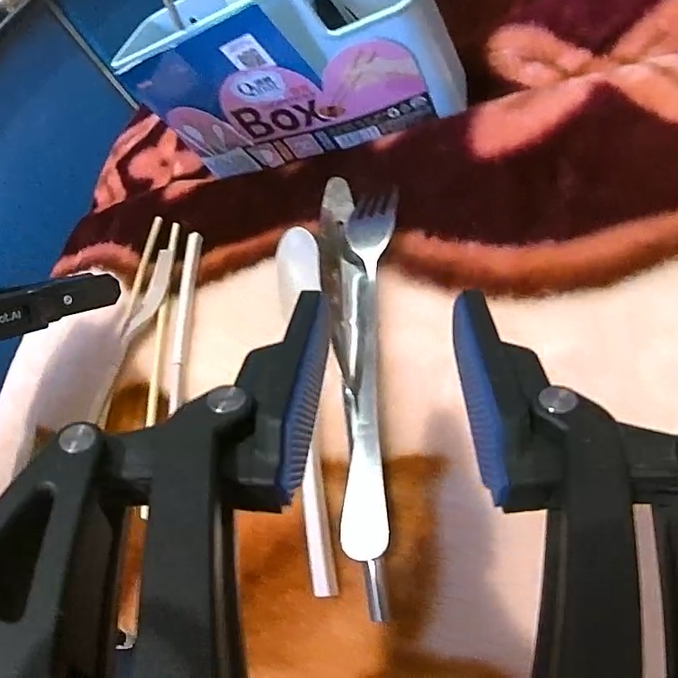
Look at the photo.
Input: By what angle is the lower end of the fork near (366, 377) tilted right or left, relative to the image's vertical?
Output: 1° left
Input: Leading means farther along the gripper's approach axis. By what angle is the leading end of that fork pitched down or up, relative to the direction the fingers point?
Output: 31° up
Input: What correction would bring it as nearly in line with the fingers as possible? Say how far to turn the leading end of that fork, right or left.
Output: 0°
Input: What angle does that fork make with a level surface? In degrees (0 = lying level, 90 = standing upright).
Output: 1°
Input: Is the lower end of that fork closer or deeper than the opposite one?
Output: Closer
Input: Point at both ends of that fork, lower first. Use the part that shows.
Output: (364, 561) and (369, 189)
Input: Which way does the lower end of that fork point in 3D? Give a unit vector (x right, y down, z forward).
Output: [-0.05, 0.90, -0.43]
